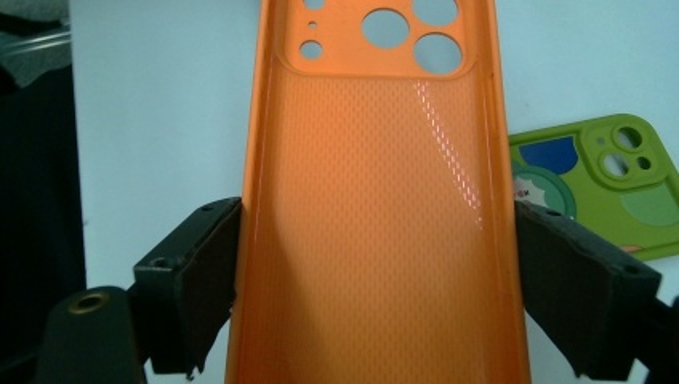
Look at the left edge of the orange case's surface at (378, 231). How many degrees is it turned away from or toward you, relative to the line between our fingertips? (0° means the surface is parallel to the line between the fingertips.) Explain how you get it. Normal (right, down, forward): [-0.02, -0.21, -0.98]
Line between the fingertips: [1.00, 0.01, 0.01]
Result: 1° away from me.
